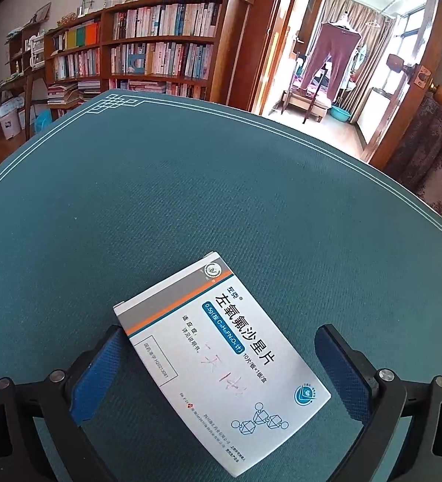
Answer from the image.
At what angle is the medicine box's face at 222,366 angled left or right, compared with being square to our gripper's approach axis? 8 degrees right
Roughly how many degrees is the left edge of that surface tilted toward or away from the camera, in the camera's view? 6 degrees toward the camera
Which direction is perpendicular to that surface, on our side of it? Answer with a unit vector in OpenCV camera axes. [0.10, -0.56, -0.82]
